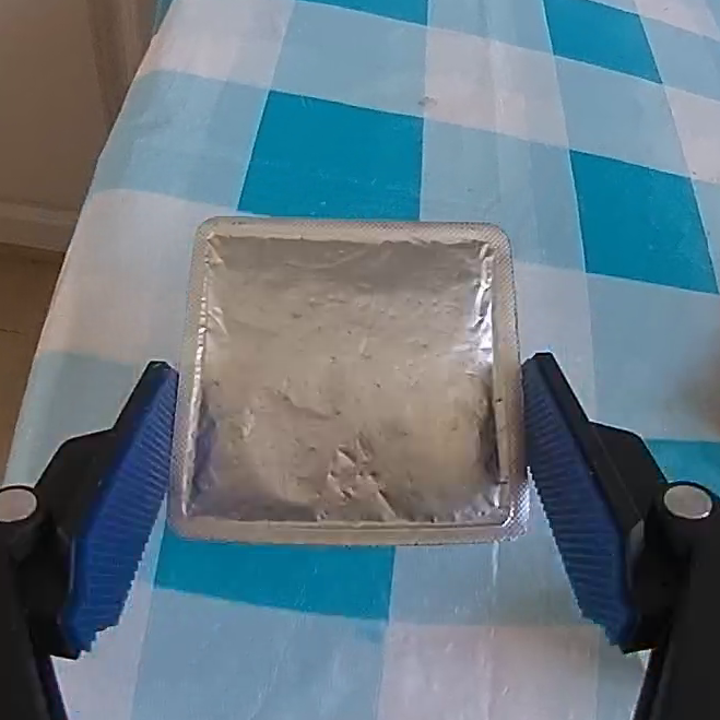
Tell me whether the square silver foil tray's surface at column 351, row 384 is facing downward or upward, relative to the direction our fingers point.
up

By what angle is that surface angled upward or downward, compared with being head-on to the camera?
13° up

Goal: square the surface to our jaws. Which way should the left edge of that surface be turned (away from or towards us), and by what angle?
turn it 2° towards us

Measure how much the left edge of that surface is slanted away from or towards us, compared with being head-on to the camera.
1° away

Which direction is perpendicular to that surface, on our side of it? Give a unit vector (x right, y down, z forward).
(-0.01, -0.26, -0.97)

